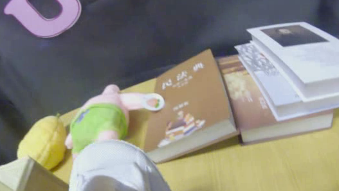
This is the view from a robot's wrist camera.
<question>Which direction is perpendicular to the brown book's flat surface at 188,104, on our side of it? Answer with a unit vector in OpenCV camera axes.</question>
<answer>x=-0.60, y=-0.67, z=-0.44</answer>
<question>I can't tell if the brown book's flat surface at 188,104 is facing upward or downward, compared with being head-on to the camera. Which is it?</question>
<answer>Upward</answer>
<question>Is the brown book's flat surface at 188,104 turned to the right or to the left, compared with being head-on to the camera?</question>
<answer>To the left</answer>
